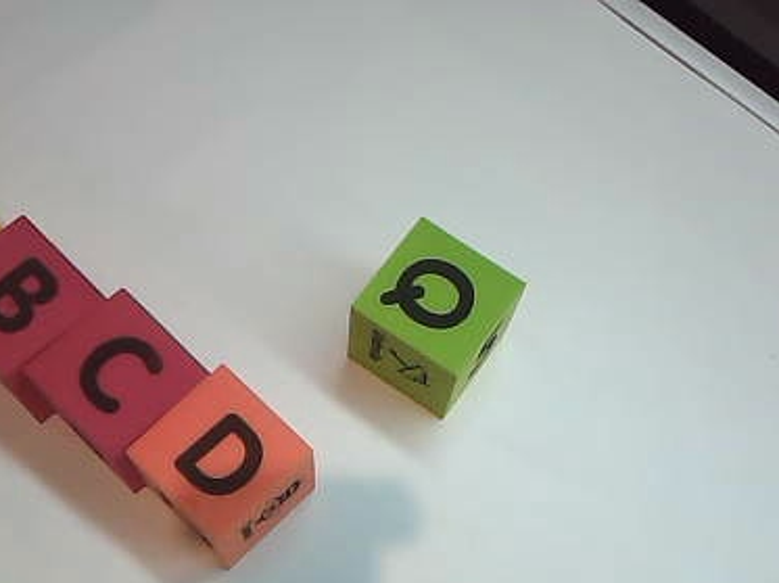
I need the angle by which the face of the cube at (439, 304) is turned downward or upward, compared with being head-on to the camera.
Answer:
up by 27°
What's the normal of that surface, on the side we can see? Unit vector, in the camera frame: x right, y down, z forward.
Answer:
[0.05, -0.46, -0.89]
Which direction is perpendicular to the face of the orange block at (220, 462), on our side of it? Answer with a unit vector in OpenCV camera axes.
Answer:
[0.06, -0.45, -0.89]
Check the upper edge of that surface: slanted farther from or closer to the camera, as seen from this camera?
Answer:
farther
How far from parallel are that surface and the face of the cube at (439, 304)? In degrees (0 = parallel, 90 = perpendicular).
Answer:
0°
